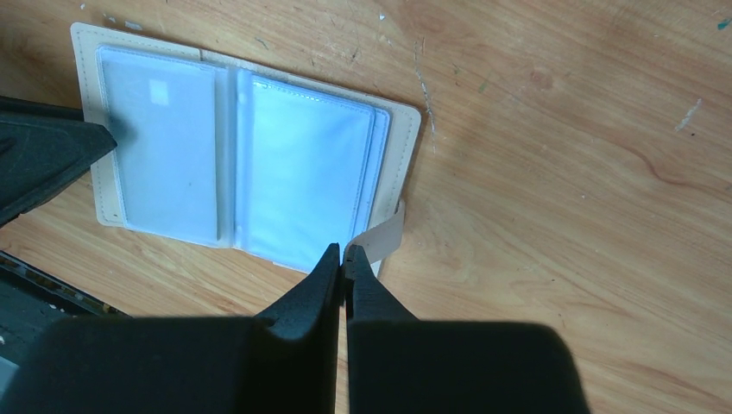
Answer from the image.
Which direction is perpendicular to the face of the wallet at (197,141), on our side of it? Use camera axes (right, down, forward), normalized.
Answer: x=-0.16, y=0.43, z=-0.89
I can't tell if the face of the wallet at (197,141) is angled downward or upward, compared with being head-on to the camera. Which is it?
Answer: down
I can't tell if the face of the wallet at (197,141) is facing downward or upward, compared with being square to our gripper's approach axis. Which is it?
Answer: up
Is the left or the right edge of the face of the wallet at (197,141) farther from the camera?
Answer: left
